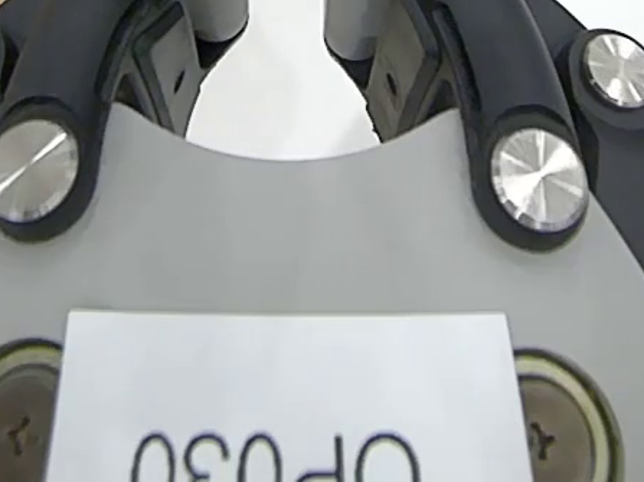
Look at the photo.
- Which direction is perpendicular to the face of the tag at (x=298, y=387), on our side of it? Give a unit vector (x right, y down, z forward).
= x=0.02, y=-0.33, z=-0.94
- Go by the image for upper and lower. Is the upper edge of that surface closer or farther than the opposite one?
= farther
